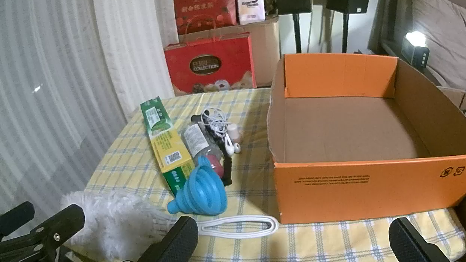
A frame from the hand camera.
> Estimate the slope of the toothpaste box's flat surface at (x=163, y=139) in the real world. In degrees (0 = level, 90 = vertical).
1 deg
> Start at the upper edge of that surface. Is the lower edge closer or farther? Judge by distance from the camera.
closer
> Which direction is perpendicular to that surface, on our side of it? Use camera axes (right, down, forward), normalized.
[-0.18, -0.80, -0.57]
